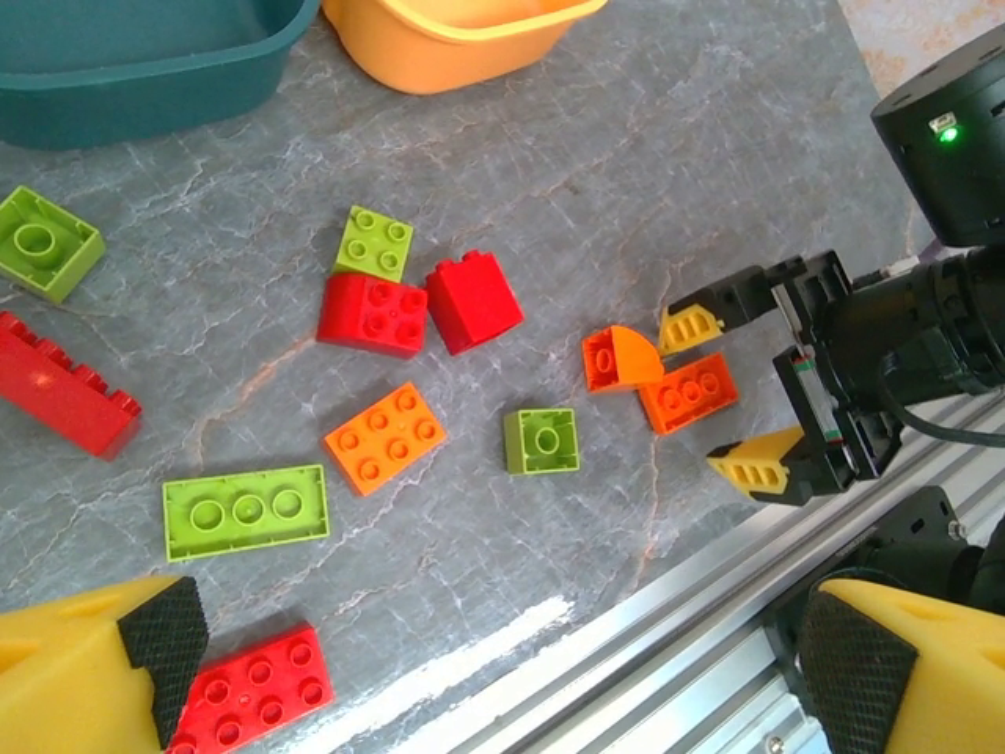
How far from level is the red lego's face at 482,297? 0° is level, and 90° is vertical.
1°
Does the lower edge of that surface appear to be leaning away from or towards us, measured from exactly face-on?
Towards
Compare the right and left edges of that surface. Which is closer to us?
Left
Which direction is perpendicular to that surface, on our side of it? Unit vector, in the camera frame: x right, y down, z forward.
x=0.41, y=-0.18, z=-0.89
